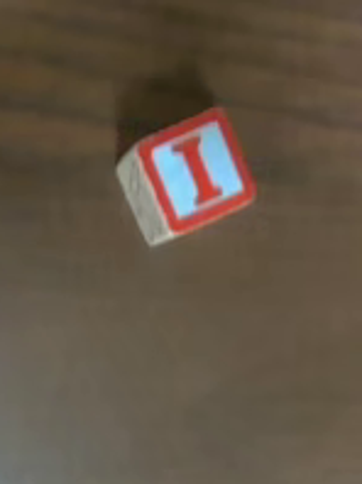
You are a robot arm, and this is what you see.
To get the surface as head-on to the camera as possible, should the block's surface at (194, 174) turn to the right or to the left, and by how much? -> Turn it to the left by 17°.
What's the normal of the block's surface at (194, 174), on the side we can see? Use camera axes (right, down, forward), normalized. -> x=0.27, y=-0.09, z=-0.96
